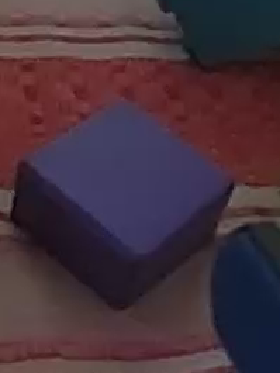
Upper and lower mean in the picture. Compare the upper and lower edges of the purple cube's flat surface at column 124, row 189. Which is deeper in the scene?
The upper edge
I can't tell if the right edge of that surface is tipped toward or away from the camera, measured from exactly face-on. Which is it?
Away from the camera
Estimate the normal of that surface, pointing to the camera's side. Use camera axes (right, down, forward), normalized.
(0.21, -0.67, -0.71)
